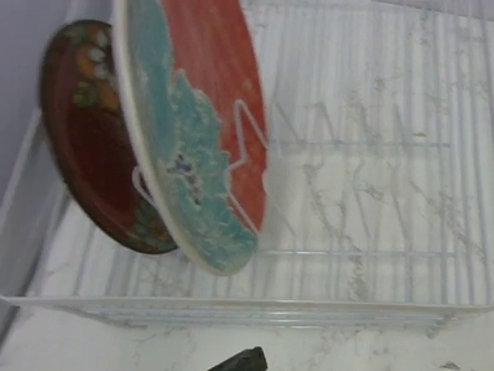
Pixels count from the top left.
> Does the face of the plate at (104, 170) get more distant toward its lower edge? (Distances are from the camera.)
no
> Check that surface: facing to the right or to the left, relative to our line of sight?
right
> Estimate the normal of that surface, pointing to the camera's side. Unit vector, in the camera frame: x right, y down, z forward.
x=0.90, y=-0.28, z=-0.34
